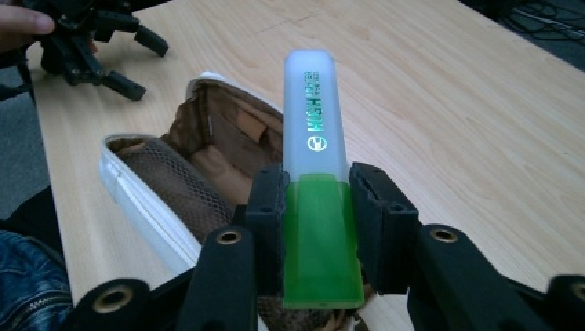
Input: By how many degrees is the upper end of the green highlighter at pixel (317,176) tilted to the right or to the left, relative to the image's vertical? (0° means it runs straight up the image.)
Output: left by 4 deg
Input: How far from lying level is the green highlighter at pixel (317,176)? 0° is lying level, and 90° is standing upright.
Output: 0 deg
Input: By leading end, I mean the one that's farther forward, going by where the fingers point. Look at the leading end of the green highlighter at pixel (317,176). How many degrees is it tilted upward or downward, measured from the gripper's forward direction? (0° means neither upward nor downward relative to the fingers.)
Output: up by 39 deg
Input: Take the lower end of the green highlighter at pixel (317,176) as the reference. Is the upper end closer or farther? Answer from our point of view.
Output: farther
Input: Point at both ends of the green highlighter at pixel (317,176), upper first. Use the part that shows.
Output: (309,49) and (325,307)
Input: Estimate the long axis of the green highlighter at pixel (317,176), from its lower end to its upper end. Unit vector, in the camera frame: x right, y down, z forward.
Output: (-0.01, -0.84, 0.55)
